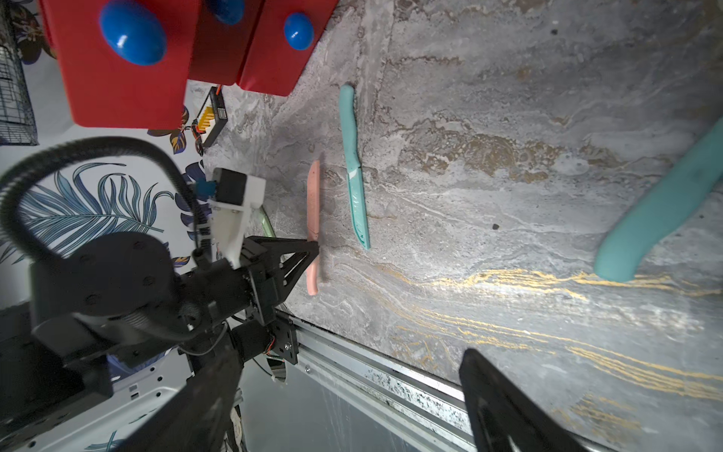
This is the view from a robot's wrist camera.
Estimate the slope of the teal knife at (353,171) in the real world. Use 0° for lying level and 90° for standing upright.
1°

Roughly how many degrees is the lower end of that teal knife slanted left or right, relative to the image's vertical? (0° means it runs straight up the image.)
right by 6°

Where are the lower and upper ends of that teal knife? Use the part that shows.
(362,250) and (343,84)

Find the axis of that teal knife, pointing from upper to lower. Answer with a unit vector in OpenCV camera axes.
[0.12, 0.98, 0.13]

